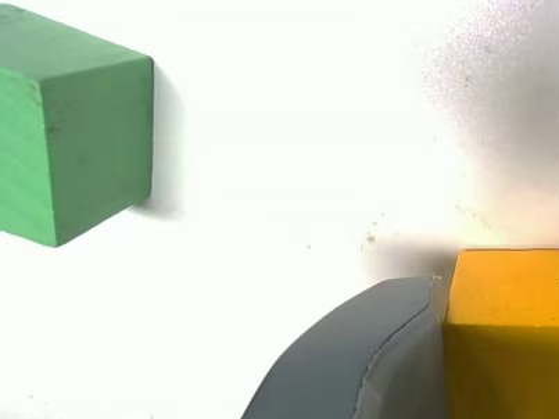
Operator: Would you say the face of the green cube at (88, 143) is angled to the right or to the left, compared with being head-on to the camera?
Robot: Right.
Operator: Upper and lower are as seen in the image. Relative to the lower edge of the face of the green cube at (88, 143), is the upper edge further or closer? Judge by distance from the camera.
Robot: Closer.
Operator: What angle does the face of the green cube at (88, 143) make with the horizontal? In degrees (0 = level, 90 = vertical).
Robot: 90°.
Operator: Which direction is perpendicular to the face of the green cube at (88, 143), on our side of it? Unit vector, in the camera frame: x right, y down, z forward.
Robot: [0.91, 0.30, -0.28]
